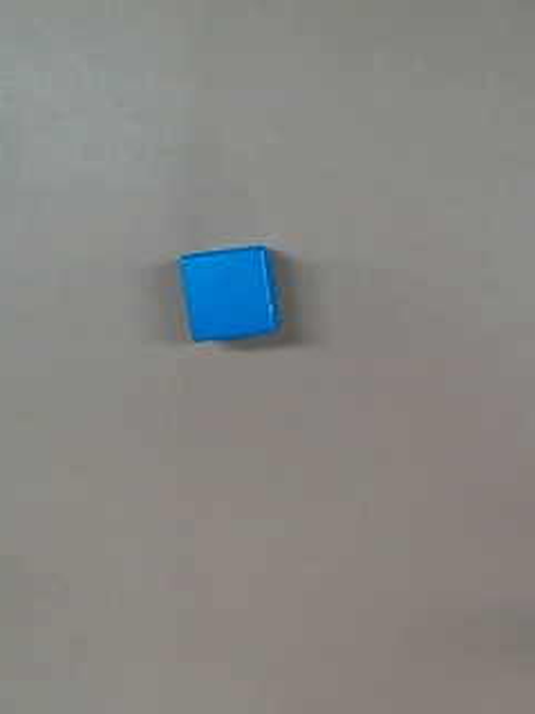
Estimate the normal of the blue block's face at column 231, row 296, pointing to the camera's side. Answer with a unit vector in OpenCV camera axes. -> (-0.13, 0.14, -0.98)
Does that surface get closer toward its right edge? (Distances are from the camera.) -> Yes.
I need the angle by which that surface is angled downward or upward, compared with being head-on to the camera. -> 5 degrees downward.
